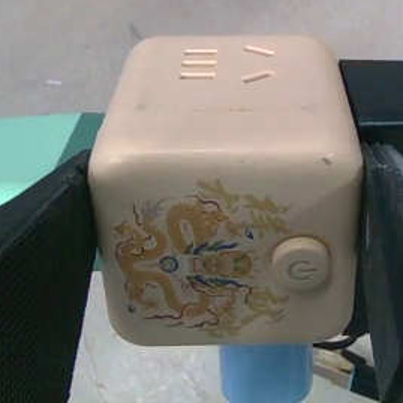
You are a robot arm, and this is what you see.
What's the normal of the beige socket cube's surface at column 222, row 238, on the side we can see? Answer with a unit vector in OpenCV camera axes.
[-0.04, 0.56, -0.83]
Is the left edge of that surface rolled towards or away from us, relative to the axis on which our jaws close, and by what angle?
3 degrees towards.
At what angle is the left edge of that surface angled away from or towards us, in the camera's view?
1 degree away.
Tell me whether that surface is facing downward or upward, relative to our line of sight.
Down.
